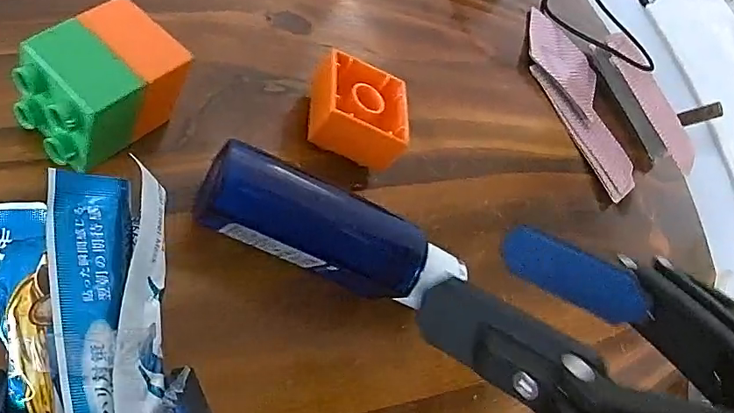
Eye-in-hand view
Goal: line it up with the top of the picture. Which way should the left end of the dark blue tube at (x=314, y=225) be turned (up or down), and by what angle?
turn it 26° down
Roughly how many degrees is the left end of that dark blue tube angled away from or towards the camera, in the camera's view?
20° towards
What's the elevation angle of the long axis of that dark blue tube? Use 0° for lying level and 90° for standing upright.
1°
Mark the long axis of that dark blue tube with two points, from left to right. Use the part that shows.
(x=205, y=175) and (x=420, y=278)
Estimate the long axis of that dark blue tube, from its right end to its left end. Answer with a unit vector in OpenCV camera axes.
x=-0.83, y=-0.40, z=-0.39
